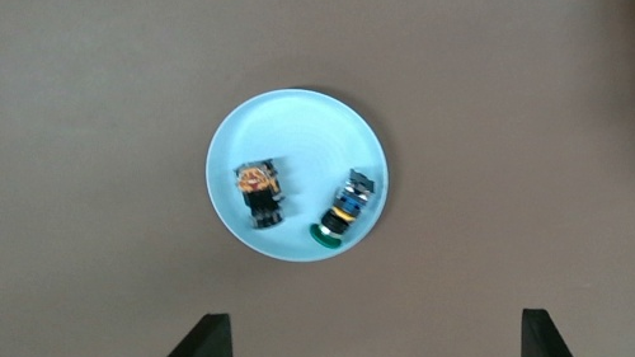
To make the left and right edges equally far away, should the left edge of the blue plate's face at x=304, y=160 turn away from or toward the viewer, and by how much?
turn it toward the viewer by 10 degrees
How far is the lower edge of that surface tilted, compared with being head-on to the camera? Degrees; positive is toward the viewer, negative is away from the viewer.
-17
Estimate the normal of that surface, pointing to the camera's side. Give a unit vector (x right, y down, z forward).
x=-0.15, y=0.31, z=-0.94
